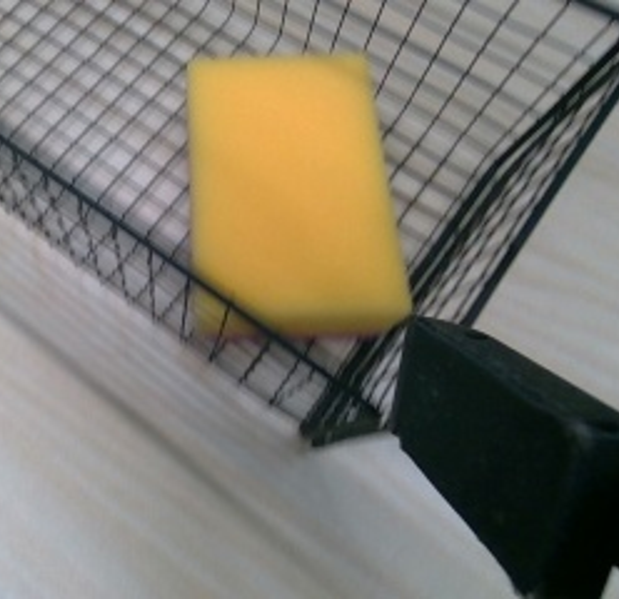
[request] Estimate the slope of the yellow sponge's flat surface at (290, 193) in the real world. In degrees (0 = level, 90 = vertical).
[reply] 1°
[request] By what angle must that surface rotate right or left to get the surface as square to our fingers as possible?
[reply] turn it right by 5°
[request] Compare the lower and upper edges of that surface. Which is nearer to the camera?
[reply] the lower edge
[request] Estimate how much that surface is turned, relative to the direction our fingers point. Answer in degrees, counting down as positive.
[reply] -37
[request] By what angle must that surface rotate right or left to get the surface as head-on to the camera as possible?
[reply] turn it left by 13°
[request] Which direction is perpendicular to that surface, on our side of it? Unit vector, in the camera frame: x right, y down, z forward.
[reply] (0.24, -0.32, -0.91)
